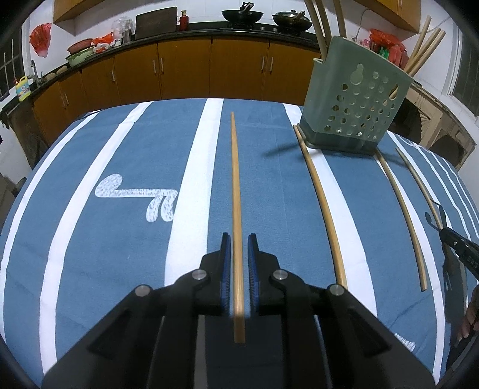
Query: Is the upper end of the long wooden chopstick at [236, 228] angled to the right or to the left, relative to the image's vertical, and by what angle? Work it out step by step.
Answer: Ends: upper [233, 112]; lower [240, 343]
Result: left by 2 degrees
